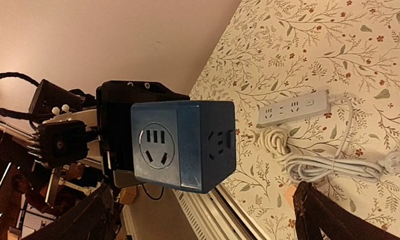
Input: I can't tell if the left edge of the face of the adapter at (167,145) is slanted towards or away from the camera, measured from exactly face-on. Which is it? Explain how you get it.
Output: Normal (right, down, forward): x=-0.49, y=0.07, z=-0.87
Result: Away from the camera
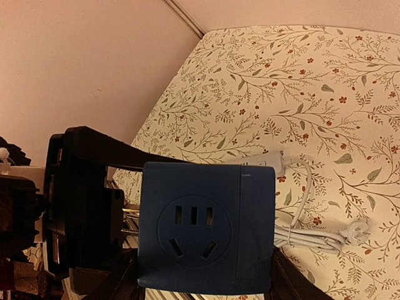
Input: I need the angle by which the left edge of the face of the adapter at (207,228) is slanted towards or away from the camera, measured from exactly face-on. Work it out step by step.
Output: Normal (right, down, forward): x=-0.06, y=-0.26, z=-0.96
Result: Away from the camera by 1°
